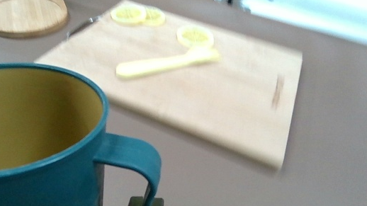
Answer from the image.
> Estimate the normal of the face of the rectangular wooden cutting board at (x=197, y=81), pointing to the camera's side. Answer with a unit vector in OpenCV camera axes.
(0.15, -0.72, -0.68)
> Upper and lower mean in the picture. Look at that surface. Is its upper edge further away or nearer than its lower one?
further away
